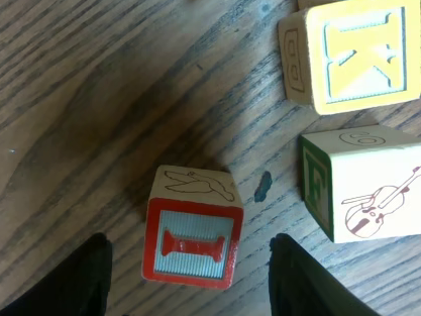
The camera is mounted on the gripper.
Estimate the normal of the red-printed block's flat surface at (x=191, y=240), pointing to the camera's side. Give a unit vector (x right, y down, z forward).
(0.05, 0.30, -0.95)
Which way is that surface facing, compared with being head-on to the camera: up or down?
Down
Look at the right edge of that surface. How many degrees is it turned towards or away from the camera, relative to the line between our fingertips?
1° towards the camera
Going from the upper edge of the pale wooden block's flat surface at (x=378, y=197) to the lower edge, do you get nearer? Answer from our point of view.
No
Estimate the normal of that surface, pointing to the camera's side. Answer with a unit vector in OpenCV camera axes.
(0.04, 0.29, -0.96)
